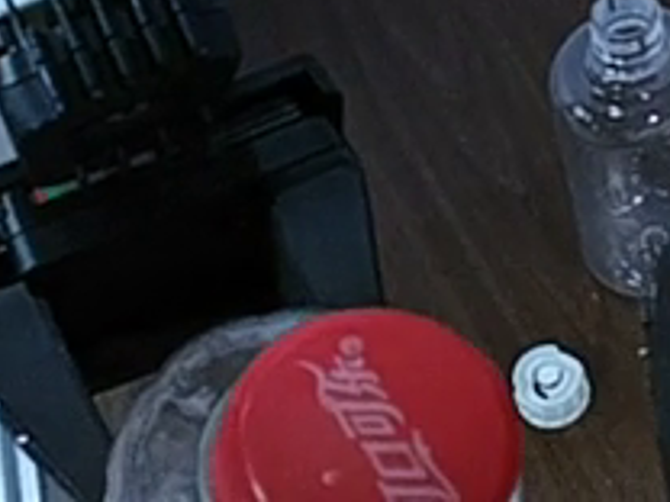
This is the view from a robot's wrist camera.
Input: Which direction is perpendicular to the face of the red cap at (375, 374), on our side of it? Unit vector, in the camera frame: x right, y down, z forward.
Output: [0.11, -0.36, -0.93]
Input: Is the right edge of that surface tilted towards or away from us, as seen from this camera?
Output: Away.
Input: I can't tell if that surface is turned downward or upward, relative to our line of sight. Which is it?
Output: Up.
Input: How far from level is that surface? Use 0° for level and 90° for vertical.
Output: 24°.
